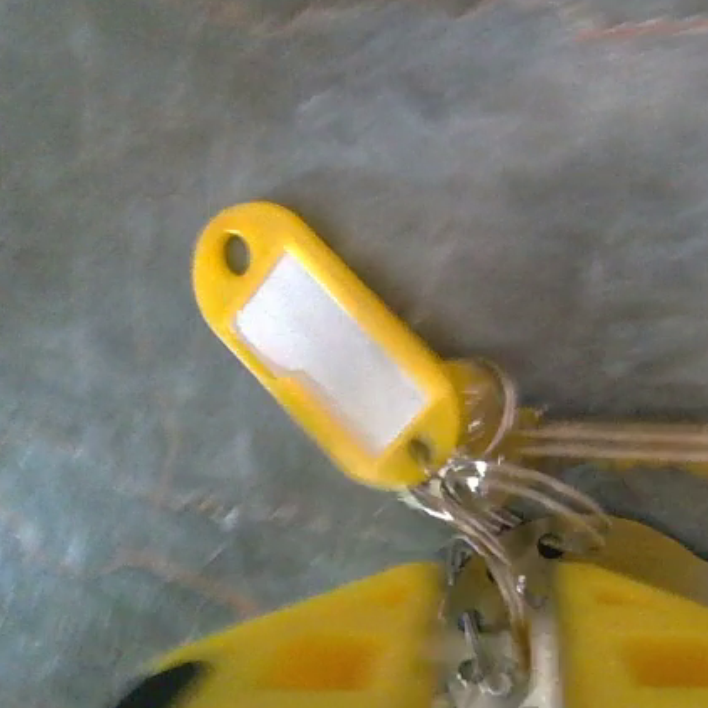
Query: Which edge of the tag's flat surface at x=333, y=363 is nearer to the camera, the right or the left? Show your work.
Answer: Normal (right, down, forward): (-0.40, 0.10, -0.91)
Result: the right edge
